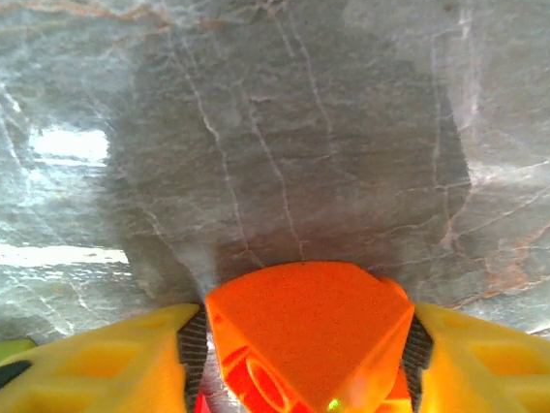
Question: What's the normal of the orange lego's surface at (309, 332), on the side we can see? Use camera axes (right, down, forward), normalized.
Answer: x=-0.04, y=-0.70, z=-0.72

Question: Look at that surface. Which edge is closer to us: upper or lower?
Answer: lower

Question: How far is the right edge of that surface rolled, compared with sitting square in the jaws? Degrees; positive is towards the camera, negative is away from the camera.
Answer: -1

